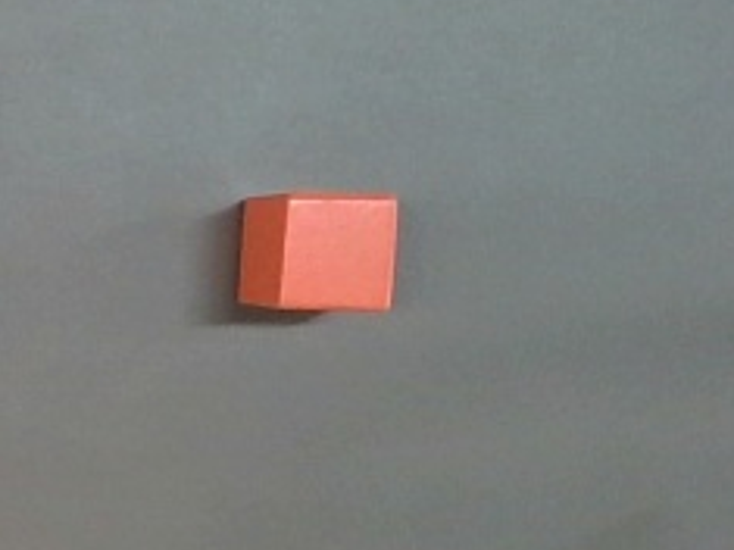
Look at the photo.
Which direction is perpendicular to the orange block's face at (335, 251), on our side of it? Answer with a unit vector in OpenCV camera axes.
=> x=0.44, y=-0.01, z=-0.90
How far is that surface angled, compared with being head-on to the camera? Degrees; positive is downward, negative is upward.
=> -2
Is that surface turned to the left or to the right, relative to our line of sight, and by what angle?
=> To the right by 25 degrees
